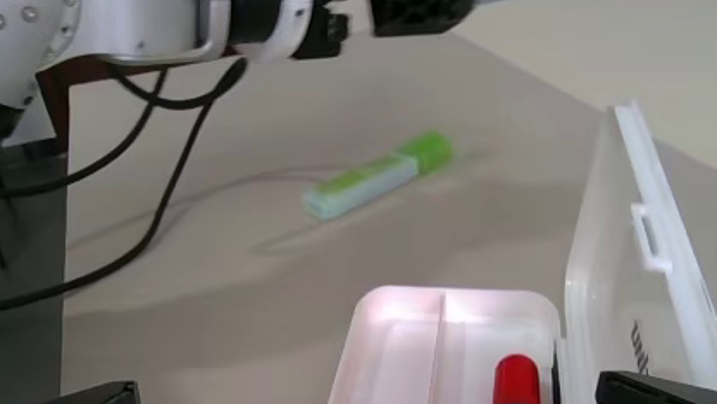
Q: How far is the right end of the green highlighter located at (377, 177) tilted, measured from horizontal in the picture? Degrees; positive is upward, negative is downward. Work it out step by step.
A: Ends: right (449, 142); left (307, 211)
Result: 26
